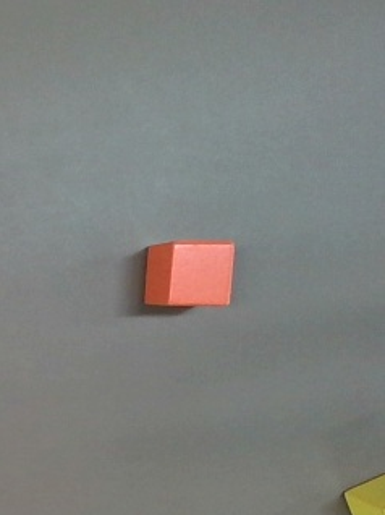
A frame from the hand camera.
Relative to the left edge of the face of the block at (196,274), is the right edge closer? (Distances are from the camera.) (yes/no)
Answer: no
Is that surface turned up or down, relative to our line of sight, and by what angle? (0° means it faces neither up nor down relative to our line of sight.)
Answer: up by 7 degrees
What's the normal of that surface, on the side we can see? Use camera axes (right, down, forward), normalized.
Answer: x=0.40, y=-0.13, z=-0.91
